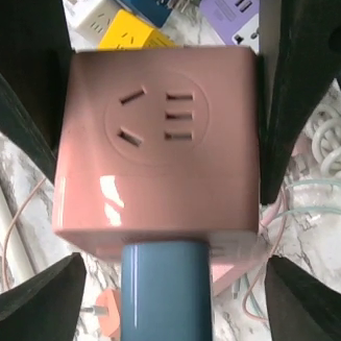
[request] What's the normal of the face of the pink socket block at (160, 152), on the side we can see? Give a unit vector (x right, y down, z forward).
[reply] x=-0.12, y=-0.34, z=-0.93
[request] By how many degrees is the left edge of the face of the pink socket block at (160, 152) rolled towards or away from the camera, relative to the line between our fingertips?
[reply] 3° away.
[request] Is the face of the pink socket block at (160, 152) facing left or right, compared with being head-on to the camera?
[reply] Left.
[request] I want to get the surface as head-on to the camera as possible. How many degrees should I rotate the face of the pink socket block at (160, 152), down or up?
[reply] Turn it 23° down.
